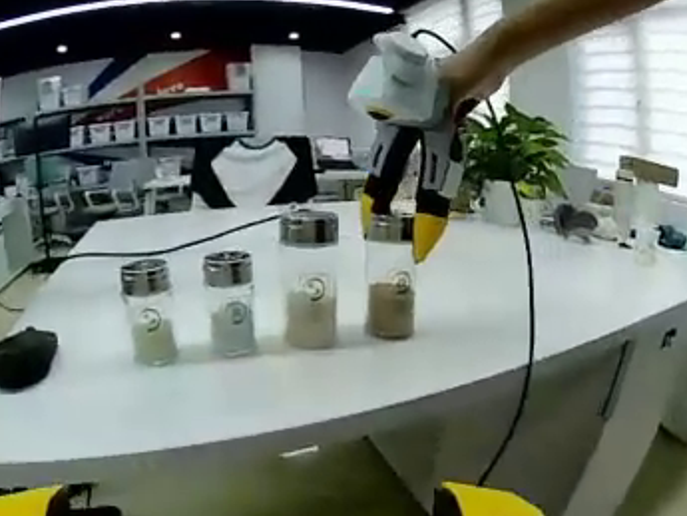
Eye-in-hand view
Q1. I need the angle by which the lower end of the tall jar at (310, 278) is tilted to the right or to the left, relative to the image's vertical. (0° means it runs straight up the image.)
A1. 1 deg right

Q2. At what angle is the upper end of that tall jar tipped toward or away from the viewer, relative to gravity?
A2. 1 deg away

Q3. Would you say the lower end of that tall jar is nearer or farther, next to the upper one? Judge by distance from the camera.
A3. Farther

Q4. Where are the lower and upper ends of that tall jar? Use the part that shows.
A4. (311, 347) and (307, 210)

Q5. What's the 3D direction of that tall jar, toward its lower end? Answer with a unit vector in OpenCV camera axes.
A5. (0.00, 0.97, 0.24)

